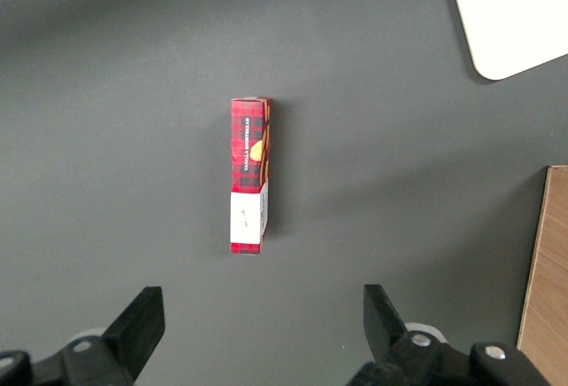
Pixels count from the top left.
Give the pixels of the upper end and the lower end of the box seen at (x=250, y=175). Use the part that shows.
(x=252, y=96) and (x=248, y=254)
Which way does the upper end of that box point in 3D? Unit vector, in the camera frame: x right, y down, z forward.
[0.05, -0.95, -0.30]
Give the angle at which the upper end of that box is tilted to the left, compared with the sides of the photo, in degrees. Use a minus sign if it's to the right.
-1
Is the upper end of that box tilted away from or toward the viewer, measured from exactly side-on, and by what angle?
16° toward the viewer
